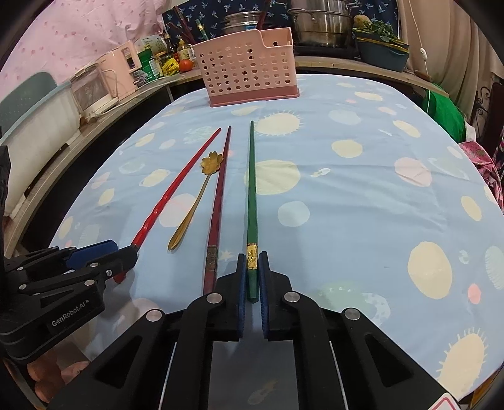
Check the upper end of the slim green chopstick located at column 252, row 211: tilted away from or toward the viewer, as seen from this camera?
Away.

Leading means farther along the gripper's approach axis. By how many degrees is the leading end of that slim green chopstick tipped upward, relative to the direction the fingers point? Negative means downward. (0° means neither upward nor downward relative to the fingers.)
34

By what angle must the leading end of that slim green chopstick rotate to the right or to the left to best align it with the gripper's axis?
Turn it 1° right.

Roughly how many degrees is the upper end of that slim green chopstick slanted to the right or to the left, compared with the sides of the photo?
0°.

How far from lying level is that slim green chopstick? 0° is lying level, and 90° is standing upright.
1°.

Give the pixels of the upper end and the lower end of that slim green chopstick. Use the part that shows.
column 251, row 120 and column 252, row 302

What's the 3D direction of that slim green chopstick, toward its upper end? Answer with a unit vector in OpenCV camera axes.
(0.00, -0.73, 0.68)

